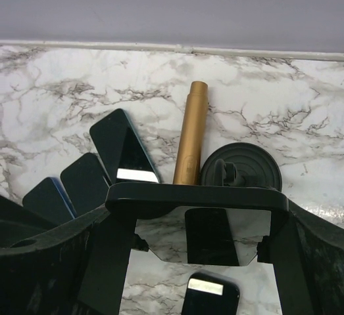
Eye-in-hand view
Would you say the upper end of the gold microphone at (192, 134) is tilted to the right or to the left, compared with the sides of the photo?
To the right.

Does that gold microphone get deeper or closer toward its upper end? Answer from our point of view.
Deeper.

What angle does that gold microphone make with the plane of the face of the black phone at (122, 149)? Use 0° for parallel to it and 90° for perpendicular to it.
4 deg.

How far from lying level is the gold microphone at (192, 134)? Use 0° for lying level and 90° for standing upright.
3 deg.

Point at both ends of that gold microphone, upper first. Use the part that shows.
(201, 81) and (183, 185)

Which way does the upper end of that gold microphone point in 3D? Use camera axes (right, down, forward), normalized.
(0.17, -0.97, 0.16)

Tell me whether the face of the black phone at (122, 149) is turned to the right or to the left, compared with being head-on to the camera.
To the left.

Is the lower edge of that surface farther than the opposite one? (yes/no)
No.

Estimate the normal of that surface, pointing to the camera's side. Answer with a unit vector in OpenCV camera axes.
(-0.37, -0.14, -0.92)

